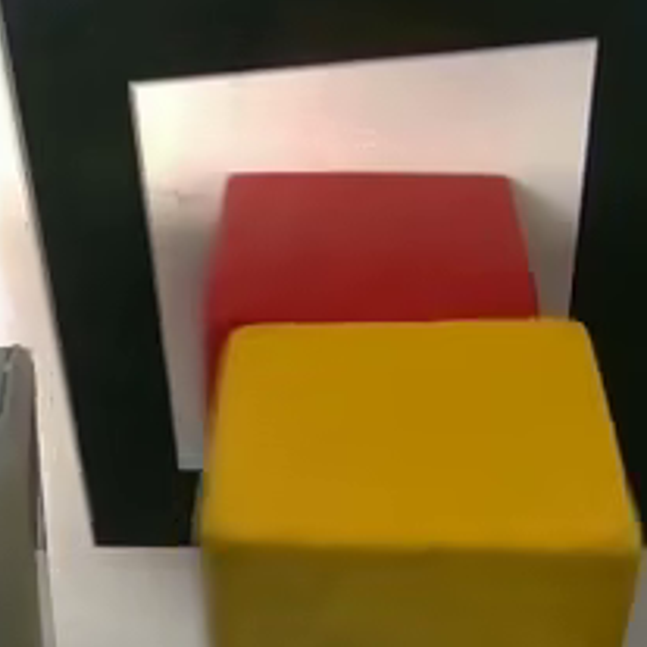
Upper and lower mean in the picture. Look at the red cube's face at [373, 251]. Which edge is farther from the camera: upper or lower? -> the upper edge
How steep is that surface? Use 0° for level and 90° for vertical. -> 90°
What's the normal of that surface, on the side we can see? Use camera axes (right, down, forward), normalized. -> [0.07, -0.85, -0.52]
